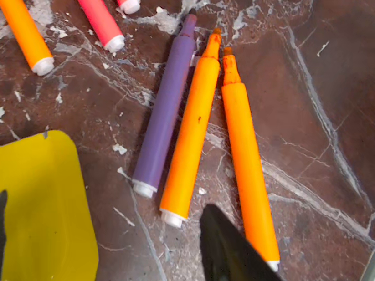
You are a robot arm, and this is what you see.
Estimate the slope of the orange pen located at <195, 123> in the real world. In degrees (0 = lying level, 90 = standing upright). 0°
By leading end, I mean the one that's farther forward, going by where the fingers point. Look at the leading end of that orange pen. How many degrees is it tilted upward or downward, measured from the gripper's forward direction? 41° upward
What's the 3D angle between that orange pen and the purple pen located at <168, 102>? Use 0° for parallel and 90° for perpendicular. 1°
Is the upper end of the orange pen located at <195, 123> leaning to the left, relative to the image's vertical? nope
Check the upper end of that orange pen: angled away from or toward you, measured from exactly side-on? away from me
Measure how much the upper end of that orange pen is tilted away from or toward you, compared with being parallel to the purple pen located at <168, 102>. 0°
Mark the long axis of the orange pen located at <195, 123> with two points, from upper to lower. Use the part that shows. <216, 28> and <171, 225>
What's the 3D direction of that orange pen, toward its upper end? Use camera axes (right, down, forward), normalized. x=0.27, y=-0.94, z=0.20
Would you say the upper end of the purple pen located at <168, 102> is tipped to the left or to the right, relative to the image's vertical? to the right
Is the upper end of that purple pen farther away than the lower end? yep
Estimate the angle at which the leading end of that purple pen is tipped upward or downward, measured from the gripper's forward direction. 41° upward
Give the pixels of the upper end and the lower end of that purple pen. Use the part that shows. <192, 13> and <142, 195>
